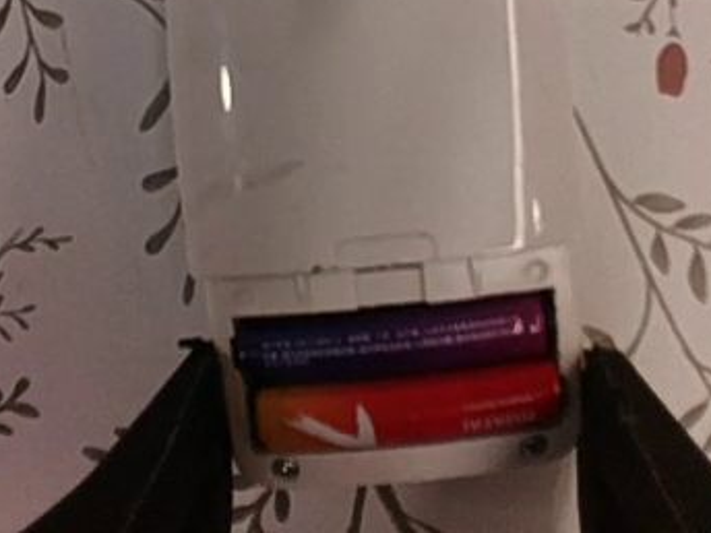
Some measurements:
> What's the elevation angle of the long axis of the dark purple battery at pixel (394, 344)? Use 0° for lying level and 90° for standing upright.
5 degrees
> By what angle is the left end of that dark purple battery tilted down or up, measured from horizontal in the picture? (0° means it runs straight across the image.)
Down by 7 degrees
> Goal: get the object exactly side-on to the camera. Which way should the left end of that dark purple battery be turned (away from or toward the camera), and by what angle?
Turn it toward the camera by 1 degree
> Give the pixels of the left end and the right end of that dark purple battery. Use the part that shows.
(234, 357) and (553, 321)
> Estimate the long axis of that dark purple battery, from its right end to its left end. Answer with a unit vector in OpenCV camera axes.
[-0.99, 0.11, 0.06]
